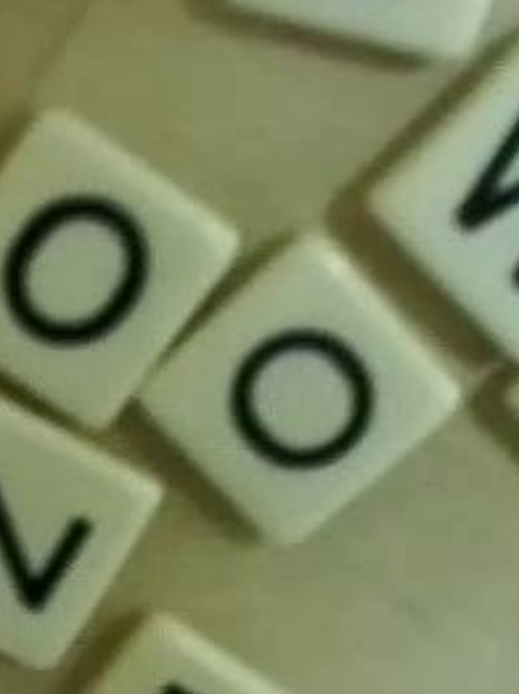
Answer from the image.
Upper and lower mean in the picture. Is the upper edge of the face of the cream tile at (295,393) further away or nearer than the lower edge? nearer
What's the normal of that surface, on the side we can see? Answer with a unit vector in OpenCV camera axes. [0.17, 0.20, -0.96]
